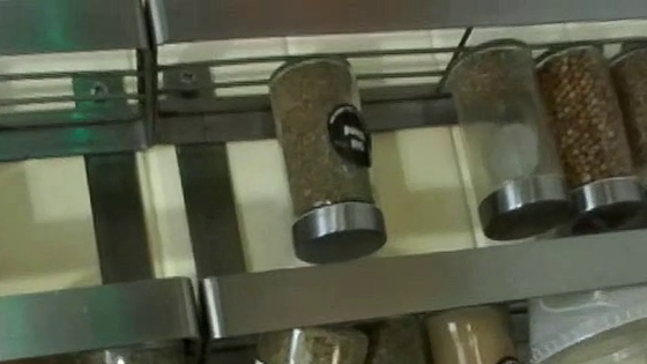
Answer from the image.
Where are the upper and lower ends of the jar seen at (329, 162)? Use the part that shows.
(315, 56) and (342, 260)
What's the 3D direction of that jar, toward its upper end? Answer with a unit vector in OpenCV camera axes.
[-0.12, -0.91, 0.40]
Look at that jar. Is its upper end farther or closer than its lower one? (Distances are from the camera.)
Farther
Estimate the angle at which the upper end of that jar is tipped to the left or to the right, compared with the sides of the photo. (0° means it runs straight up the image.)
7° to the left
